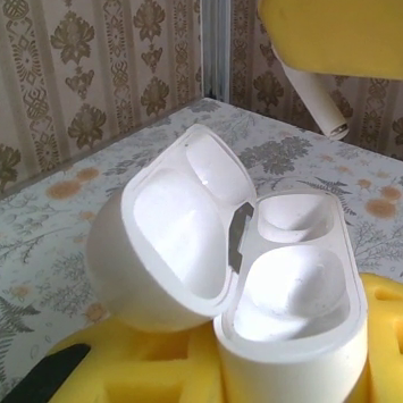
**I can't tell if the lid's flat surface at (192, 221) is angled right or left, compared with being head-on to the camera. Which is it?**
Right

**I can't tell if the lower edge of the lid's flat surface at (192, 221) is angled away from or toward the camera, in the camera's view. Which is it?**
Toward the camera

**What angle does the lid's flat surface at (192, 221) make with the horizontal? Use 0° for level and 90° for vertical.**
46 degrees

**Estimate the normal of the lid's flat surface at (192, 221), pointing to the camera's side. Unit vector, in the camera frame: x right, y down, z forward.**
[0.70, -0.57, -0.42]

